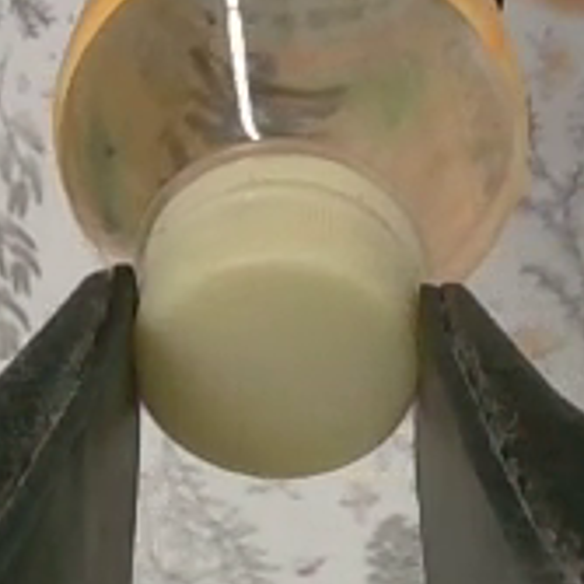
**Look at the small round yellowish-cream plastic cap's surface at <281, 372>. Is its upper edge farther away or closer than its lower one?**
Closer.

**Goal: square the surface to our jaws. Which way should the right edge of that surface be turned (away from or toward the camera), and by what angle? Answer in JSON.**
{"turn": "toward", "degrees": 2}

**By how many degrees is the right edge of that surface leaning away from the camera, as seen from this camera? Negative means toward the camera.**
2

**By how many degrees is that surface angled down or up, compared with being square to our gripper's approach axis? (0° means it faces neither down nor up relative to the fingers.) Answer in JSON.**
{"direction": "up", "degrees": 26}

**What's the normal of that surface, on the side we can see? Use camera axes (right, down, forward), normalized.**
[0.03, 0.50, -0.87]

